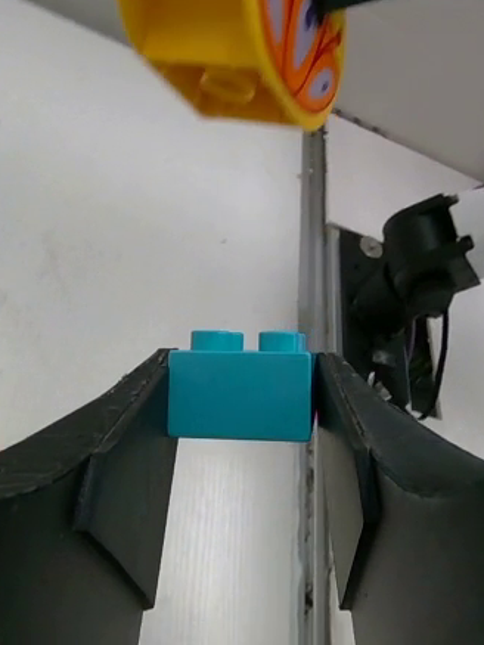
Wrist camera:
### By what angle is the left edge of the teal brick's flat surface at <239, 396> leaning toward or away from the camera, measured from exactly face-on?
7 deg away from the camera

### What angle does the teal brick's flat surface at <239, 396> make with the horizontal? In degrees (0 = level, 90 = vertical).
41 deg

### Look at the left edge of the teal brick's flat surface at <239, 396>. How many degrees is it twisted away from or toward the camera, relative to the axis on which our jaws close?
4 deg away from the camera

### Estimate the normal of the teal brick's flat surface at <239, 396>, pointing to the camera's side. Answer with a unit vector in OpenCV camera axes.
x=-0.12, y=-0.09, z=-0.99

